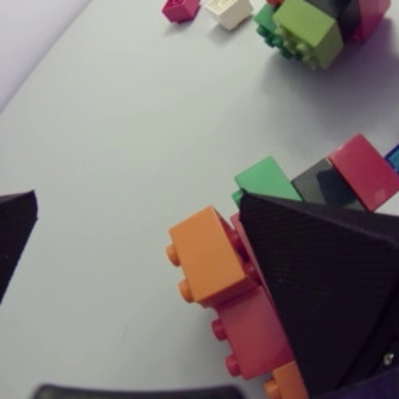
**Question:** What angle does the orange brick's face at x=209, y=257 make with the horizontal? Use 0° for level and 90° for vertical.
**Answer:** 4°

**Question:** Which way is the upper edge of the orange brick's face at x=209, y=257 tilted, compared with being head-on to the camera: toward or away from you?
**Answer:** away

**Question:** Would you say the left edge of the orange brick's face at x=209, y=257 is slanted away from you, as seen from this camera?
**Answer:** yes

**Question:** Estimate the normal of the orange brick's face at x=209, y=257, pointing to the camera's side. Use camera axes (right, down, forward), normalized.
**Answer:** (-0.43, -0.41, -0.80)

